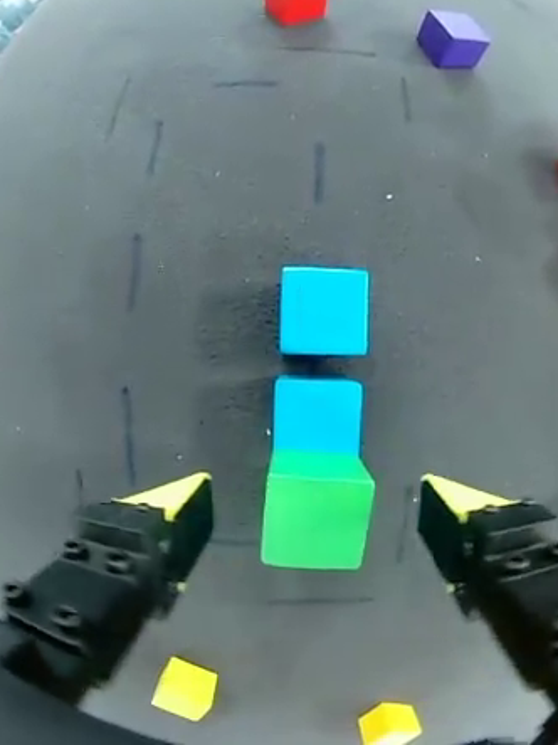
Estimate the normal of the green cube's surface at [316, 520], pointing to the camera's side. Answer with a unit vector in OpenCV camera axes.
(-0.04, 0.01, -1.00)
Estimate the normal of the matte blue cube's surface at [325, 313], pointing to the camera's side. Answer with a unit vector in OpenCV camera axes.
(-0.03, 0.05, -1.00)
